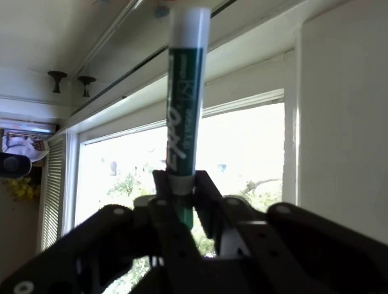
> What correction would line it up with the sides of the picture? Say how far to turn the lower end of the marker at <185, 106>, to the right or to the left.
turn it to the right by 5°
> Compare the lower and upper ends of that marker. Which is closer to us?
the upper end
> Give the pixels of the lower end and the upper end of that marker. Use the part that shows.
<177, 196> and <193, 7>
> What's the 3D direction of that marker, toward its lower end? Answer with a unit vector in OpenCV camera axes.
x=-0.09, y=0.91, z=0.41
